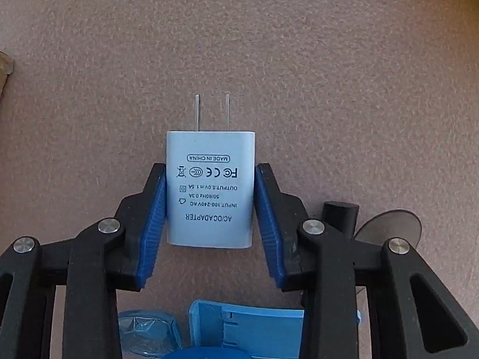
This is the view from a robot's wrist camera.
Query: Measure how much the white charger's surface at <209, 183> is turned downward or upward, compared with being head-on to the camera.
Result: 9° down.
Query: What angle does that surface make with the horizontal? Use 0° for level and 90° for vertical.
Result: 5°.
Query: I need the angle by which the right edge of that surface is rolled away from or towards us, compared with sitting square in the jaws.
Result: 6° towards.
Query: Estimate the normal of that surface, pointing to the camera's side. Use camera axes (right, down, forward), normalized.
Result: [-0.01, 0.14, -0.99]
